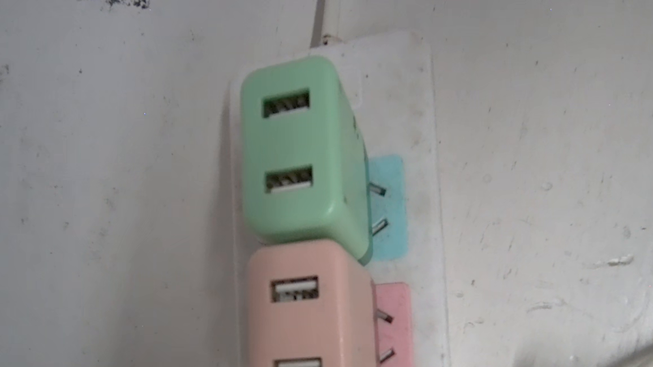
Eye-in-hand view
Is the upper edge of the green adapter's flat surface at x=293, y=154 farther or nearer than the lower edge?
Farther.
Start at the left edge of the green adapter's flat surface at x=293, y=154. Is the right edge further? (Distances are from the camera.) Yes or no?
No.
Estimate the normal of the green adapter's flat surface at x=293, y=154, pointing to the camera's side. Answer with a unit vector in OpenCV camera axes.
x=-0.27, y=-0.38, z=-0.88
